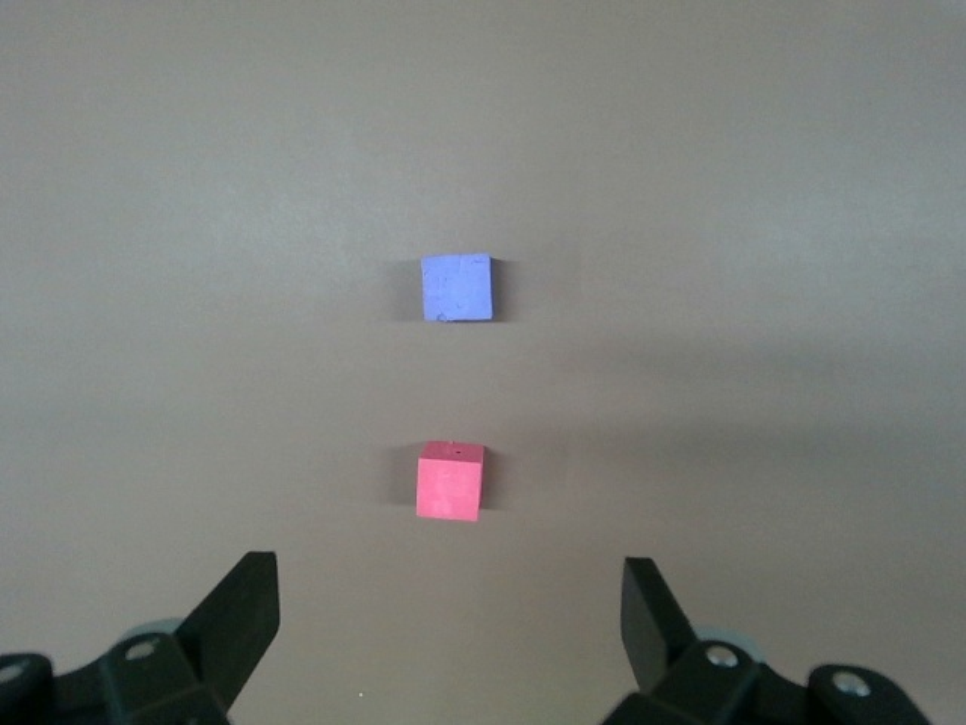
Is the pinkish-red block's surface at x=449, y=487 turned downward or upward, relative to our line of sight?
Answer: Down.
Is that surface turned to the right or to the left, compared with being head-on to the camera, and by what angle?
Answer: Left by 9°.
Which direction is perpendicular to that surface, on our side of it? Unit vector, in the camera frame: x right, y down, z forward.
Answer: x=-0.09, y=0.10, z=-0.99
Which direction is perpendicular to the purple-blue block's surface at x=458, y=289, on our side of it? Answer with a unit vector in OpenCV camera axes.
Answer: x=0.04, y=0.08, z=-1.00
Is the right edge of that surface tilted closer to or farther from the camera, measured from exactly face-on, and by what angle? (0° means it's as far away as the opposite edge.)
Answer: 0°.
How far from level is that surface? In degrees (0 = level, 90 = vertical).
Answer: 6°.
